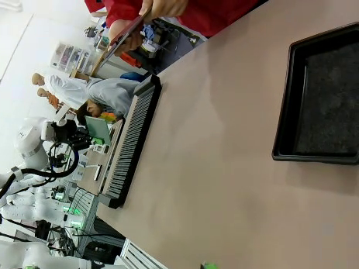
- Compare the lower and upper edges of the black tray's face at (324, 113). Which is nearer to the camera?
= lower
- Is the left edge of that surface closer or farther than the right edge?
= farther
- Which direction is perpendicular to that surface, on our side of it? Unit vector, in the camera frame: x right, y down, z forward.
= [-0.85, -0.37, -0.37]
